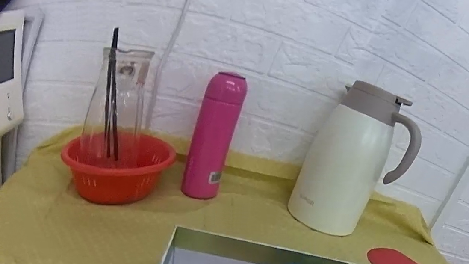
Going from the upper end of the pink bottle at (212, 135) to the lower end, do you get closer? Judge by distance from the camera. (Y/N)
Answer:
N
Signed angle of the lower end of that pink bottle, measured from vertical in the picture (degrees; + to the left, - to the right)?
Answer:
14
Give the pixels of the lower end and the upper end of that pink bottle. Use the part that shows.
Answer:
(198, 198) and (230, 72)
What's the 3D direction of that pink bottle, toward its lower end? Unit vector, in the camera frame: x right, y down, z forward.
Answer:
[-0.23, 0.96, 0.17]
